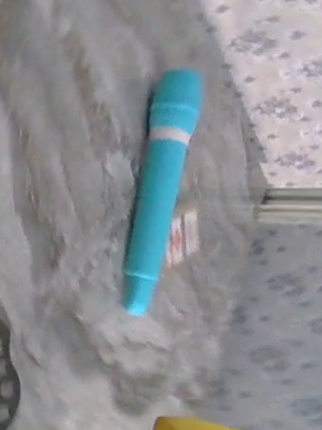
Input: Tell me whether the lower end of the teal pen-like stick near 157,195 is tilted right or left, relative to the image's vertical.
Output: left
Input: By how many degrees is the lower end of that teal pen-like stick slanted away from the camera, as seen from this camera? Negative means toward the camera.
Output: -10
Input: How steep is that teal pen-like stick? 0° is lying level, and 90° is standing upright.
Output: 4°
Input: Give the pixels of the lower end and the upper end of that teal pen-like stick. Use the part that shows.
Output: 131,314 and 183,69
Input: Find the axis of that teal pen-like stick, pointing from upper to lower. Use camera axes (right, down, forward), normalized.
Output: (-0.19, 0.97, -0.14)
